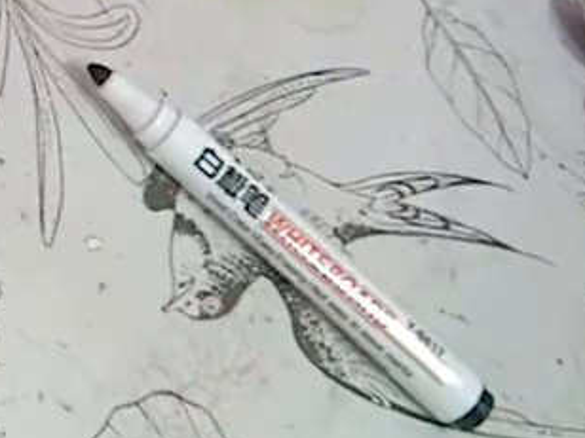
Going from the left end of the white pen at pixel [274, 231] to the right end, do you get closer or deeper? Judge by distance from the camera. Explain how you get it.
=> Ends: right [484, 421]; left [90, 64]
Axis, left to right (right, down, forward): (0.70, 0.63, 0.32)
Result: deeper
